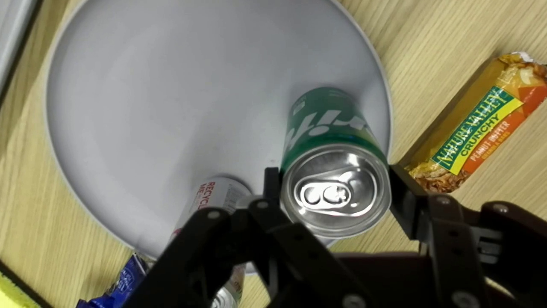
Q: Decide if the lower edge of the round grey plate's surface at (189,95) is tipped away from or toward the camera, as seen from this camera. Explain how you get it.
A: Normal (right, down, forward): (0.00, 0.42, -0.91)
Result: Away
